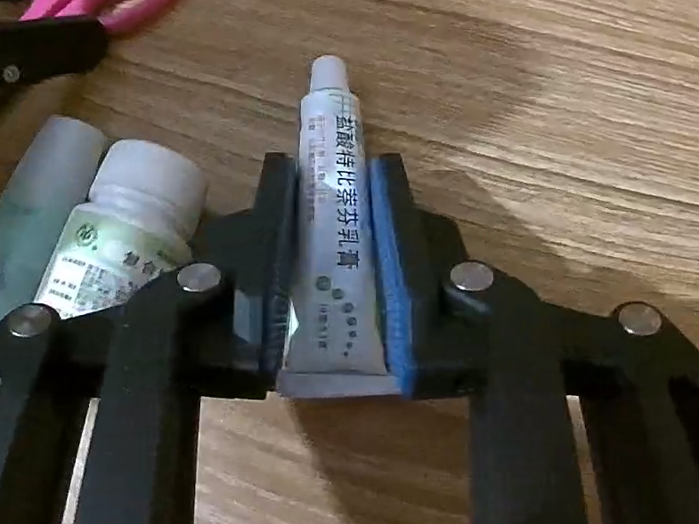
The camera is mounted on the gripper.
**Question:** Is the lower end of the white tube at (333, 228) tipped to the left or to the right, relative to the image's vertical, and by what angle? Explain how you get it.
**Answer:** Ends: lower (336, 397); upper (330, 56)
Result: 1° to the right

